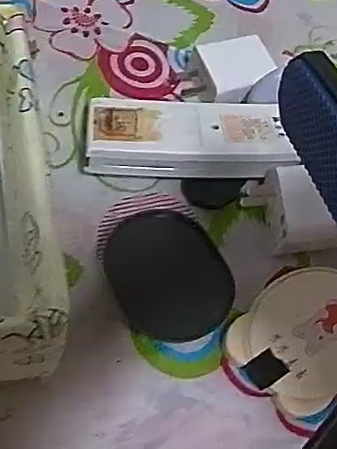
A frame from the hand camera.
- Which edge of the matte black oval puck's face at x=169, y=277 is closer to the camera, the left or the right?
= Left.
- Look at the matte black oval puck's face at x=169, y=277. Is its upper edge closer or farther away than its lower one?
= Farther away.
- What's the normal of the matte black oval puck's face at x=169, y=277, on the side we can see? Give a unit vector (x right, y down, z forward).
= (0.19, -0.41, -0.89)
